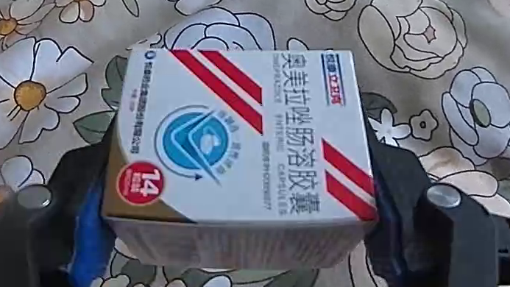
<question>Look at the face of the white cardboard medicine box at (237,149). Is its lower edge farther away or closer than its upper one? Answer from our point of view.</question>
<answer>Closer</answer>
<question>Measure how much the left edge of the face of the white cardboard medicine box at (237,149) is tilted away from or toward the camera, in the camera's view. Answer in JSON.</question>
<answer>{"direction": "toward", "degrees": 1}</answer>
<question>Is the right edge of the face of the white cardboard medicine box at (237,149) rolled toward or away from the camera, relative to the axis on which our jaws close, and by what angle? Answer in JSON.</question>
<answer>{"direction": "away", "degrees": 1}</answer>
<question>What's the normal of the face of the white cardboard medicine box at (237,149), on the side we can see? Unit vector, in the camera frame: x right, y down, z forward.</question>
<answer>[0.05, -0.45, -0.89]</answer>
